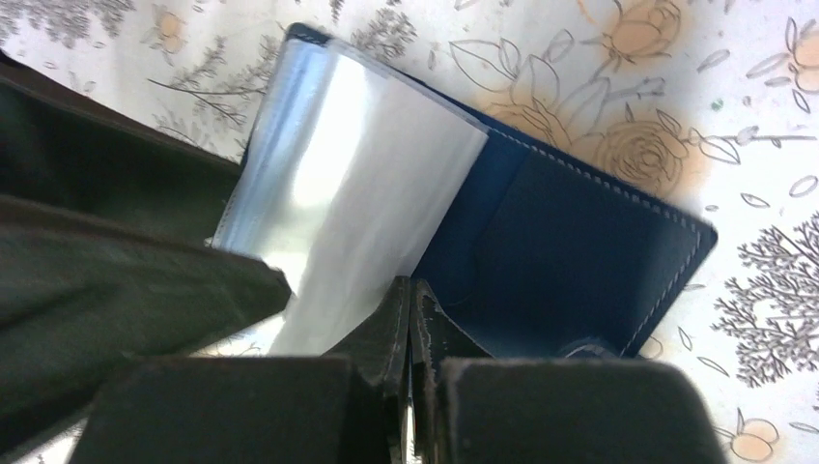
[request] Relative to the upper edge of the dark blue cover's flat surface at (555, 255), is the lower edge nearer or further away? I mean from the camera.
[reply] further away
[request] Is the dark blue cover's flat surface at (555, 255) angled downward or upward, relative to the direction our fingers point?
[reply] upward
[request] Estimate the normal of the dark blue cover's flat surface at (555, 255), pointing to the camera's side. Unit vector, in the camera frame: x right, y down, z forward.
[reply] [-0.30, 0.12, -0.95]
